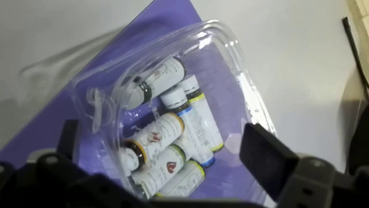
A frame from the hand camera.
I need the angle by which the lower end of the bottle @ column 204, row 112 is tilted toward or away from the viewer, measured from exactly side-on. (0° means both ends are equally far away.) Away by 21°.
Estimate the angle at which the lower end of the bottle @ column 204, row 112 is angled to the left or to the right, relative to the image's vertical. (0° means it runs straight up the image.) Right by 25°.
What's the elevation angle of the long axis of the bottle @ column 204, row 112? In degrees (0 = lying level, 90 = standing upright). 0°.
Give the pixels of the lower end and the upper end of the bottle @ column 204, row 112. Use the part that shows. column 221, row 149 and column 187, row 77
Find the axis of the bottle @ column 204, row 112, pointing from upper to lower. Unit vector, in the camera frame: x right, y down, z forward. x=0.40, y=0.86, z=0.30
